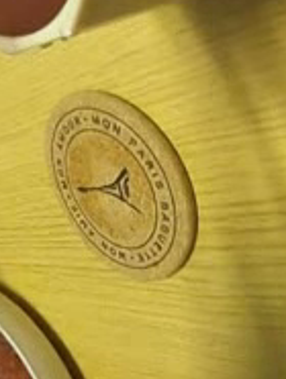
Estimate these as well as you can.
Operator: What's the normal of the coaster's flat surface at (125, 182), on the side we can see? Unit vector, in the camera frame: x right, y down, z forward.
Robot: x=-0.73, y=0.34, z=-0.59
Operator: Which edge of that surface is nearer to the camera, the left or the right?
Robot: the right edge
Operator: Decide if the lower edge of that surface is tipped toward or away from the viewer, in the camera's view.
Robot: away from the viewer
